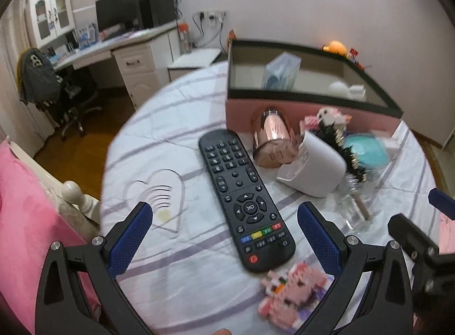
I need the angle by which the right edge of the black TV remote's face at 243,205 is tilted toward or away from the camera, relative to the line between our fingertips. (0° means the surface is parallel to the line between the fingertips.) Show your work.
Normal (right, down, forward): [-0.02, -0.55, -0.83]
Line between the fingertips: [1.00, 0.00, 0.04]
Result: 3 degrees toward
